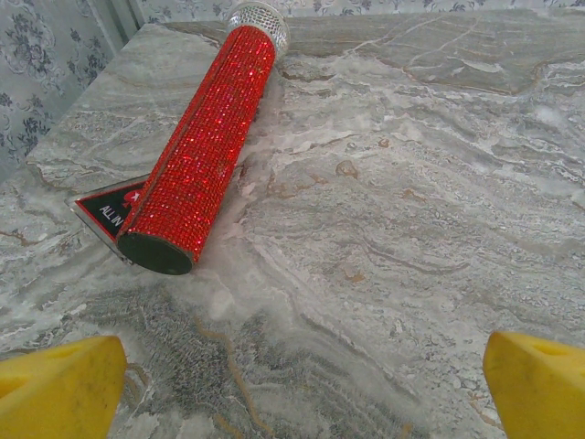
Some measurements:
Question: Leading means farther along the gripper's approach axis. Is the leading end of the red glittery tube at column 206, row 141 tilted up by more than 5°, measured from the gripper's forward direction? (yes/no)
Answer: yes

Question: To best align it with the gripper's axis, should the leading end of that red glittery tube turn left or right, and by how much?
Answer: turn it 11° left

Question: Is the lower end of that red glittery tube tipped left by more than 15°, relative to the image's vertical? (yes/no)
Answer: yes

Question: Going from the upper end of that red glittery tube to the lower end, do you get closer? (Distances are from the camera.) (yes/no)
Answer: yes

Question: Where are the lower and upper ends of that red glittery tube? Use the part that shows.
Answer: column 147, row 268 and column 269, row 6

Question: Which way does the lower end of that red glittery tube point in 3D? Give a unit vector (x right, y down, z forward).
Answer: x=-0.18, y=0.80, z=-0.57

